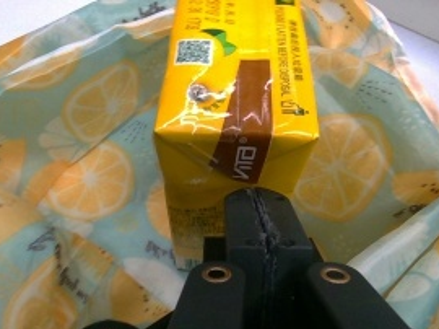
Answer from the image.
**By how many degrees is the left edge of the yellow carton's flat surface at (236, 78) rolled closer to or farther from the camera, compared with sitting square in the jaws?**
3 degrees closer to the camera

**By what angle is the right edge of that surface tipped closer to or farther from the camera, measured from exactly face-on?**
6 degrees farther from the camera

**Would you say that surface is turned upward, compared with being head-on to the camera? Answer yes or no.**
yes

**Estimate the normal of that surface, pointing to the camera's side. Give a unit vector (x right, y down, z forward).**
(0.04, -0.48, -0.88)

